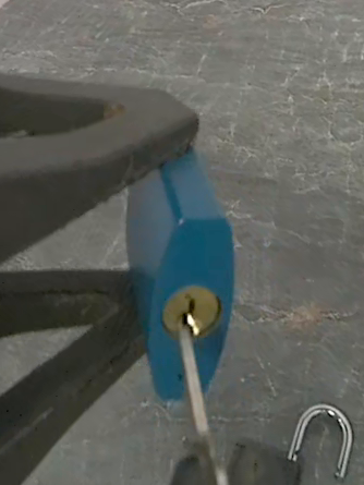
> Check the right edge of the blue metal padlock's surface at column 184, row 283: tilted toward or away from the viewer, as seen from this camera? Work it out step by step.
Normal (right, down, forward): [0.16, 0.48, -0.86]
Result: away from the viewer
